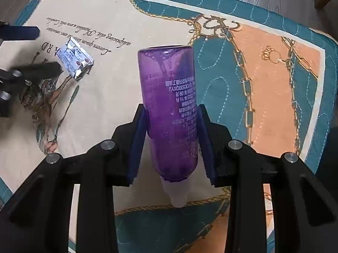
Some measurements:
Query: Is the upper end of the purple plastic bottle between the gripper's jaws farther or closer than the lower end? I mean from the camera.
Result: Closer.
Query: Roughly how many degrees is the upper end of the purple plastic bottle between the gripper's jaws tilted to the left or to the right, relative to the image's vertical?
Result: To the left by 5°.
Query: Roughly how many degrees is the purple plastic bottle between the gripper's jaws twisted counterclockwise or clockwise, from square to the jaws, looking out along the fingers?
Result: Counterclockwise by 5°.
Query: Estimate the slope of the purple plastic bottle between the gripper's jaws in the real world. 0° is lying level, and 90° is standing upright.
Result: 31°.
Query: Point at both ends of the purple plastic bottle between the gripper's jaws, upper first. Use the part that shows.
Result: (x=166, y=45) and (x=178, y=181)
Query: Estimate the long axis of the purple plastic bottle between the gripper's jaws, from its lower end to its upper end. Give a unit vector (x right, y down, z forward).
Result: x=-0.08, y=-0.90, z=-0.44
